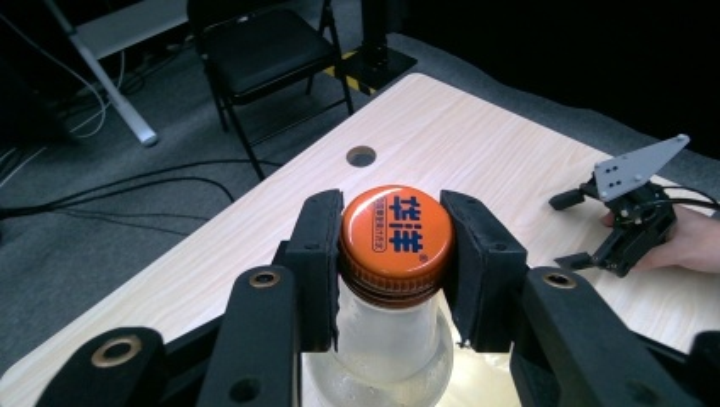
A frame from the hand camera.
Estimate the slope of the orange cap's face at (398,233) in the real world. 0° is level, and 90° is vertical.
5°.
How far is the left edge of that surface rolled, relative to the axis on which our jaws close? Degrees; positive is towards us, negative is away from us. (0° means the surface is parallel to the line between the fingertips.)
-1
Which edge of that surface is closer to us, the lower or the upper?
The lower edge.
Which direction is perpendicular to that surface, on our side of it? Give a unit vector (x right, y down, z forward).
[-0.01, -0.66, -0.76]
